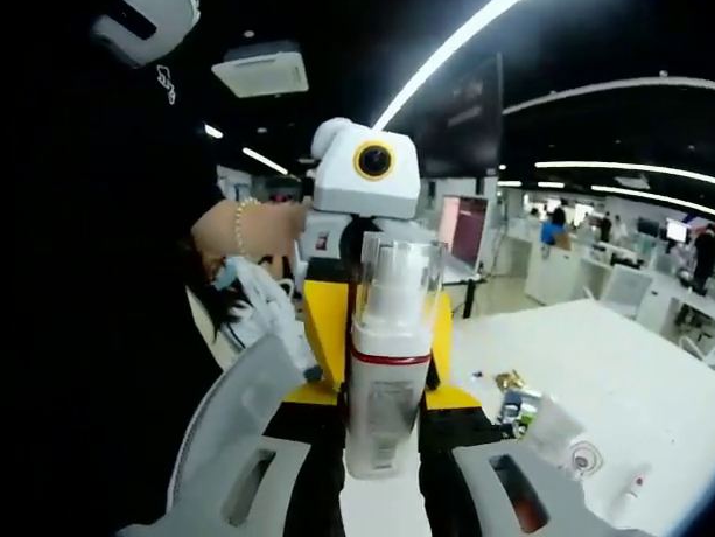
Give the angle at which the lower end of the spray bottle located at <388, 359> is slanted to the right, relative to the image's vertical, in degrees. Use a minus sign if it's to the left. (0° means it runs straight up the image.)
-5
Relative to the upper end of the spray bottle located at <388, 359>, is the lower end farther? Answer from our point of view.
yes
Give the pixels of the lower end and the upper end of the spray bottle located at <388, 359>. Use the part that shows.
<375, 480> and <398, 235>
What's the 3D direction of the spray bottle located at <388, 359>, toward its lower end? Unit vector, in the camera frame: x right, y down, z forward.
x=-0.07, y=0.99, z=0.09
